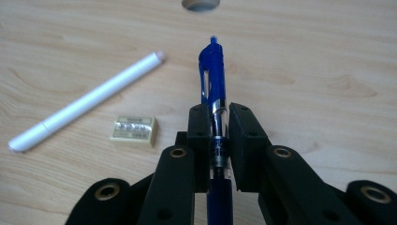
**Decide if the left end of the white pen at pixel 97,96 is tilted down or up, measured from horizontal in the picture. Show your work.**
Ends: left 11,150; right 164,54
Result: Down

